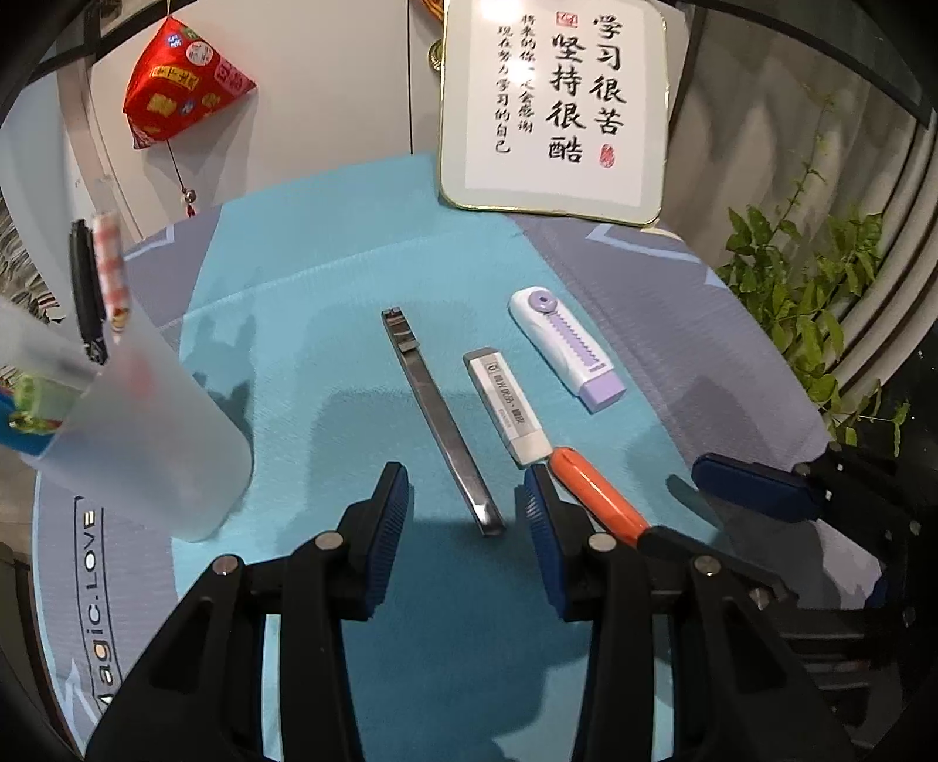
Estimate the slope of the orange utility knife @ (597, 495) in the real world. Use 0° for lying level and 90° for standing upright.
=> 2°
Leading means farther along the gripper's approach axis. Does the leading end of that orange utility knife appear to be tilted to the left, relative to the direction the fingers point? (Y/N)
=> Y
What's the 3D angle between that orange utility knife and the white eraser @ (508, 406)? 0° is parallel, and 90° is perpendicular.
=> 17°
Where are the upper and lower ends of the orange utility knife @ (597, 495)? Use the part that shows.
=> (553, 450) and (641, 541)
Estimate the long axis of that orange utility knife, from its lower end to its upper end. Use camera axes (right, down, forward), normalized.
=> (-0.62, -0.65, 0.44)
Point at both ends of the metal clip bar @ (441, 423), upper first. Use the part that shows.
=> (388, 308) and (497, 535)
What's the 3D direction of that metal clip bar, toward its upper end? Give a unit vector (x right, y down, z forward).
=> (-0.42, -0.76, 0.49)
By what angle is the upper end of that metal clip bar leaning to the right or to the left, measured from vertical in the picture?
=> To the left by 26°
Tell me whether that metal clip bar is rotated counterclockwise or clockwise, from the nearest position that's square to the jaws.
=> Counterclockwise
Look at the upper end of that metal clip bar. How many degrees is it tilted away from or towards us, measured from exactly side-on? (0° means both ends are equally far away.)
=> Away from us by 29°
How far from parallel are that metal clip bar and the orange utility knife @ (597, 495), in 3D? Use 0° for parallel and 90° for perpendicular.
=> 13°
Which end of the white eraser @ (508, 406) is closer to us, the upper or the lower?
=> The lower end
